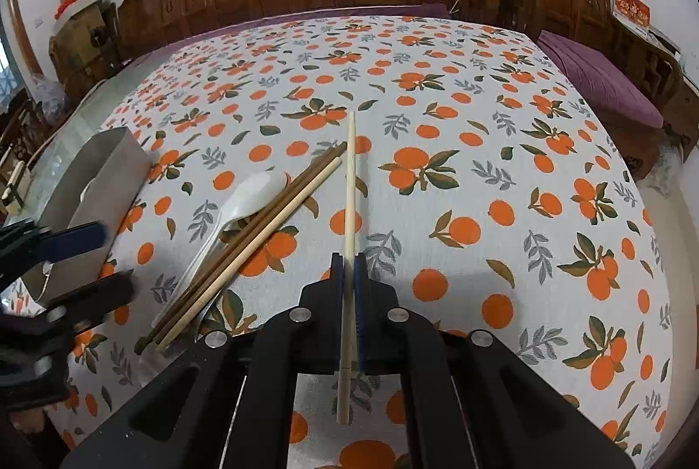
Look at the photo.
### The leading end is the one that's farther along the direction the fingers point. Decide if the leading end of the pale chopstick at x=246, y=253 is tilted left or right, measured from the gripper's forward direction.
Right.

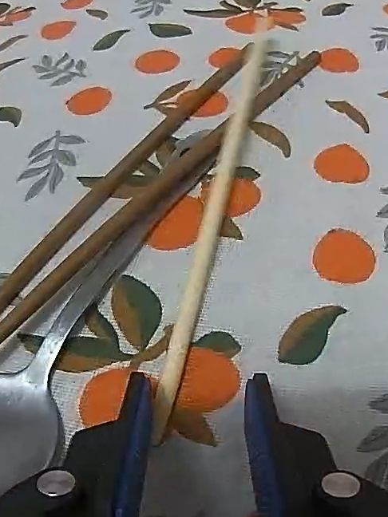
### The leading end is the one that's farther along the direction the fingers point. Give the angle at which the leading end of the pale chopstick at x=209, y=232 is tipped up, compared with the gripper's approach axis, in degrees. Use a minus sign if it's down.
43

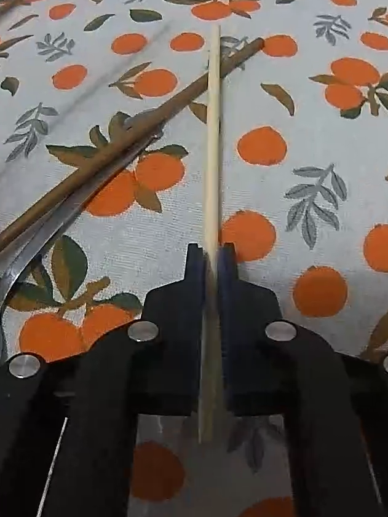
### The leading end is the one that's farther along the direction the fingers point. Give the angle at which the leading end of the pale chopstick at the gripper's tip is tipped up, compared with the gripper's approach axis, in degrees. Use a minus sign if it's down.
40

